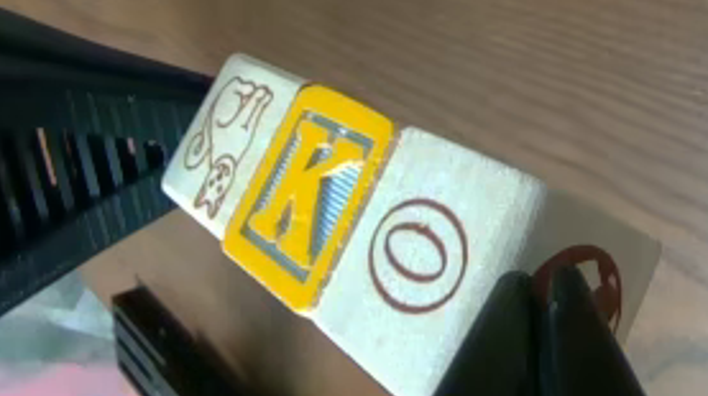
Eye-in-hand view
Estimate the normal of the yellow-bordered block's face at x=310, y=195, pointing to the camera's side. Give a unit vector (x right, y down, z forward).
x=-0.71, y=-0.29, z=-0.65

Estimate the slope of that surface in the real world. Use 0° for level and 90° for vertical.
34°

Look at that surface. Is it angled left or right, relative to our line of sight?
left

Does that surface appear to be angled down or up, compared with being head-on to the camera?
up

